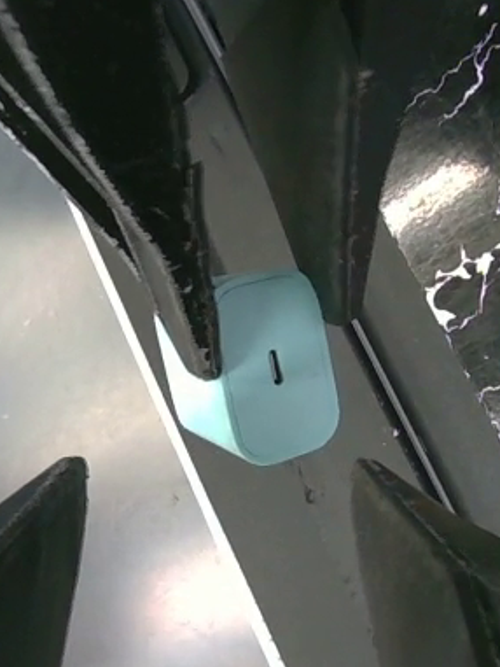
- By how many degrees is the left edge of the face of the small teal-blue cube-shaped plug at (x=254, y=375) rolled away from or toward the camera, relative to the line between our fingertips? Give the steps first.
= Normal (right, down, forward): (0.32, 0.04, -0.94)
Line between the fingertips: (1.00, -0.01, 0.03)
Result: 17° toward.
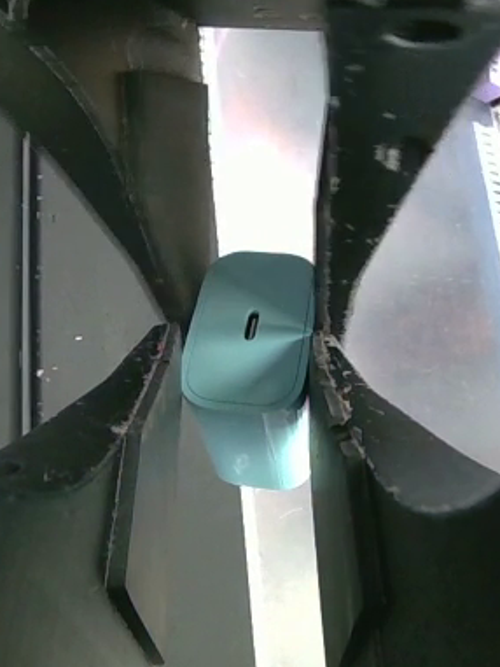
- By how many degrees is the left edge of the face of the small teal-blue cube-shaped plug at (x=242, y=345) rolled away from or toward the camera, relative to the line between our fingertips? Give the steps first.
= Normal (right, down, forward): (-0.06, -0.54, -0.84)
Line between the fingertips: (1.00, 0.01, 0.00)
Result: 3° away.
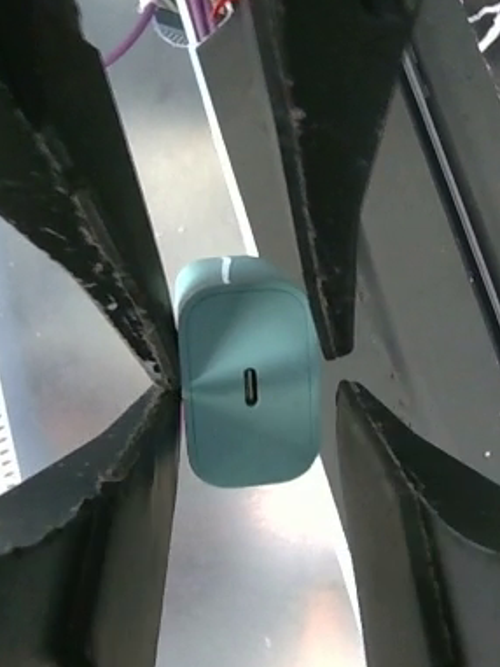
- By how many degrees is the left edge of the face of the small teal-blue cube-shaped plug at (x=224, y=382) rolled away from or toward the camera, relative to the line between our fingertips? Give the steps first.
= Normal (right, down, forward): (0.04, 0.22, -0.98)
Line between the fingertips: (1.00, -0.01, -0.03)
Result: 4° toward.
